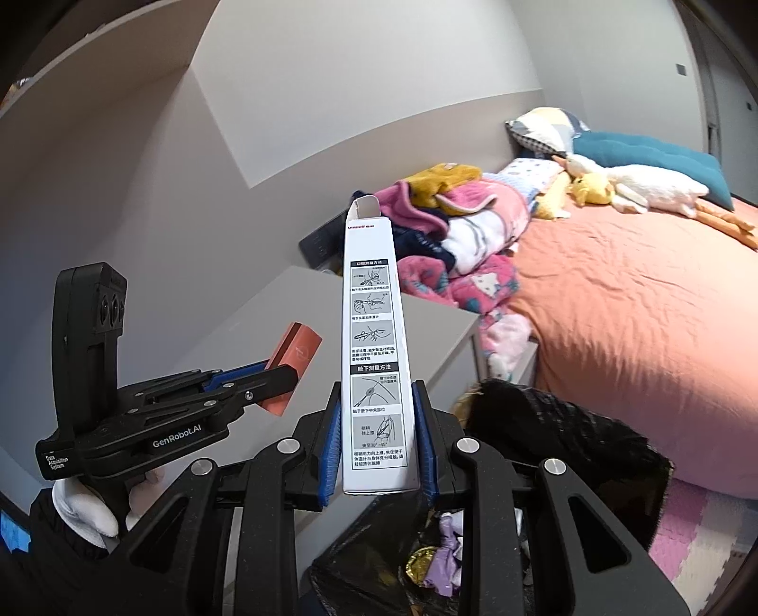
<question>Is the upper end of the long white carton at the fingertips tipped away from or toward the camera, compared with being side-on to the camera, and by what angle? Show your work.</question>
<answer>Ends: upper column 367, row 195; lower column 382, row 493
Axis, lower to upper (right, down, forward): x=-0.05, y=-0.79, z=0.61
Result: Away from the camera by 41 degrees.</answer>
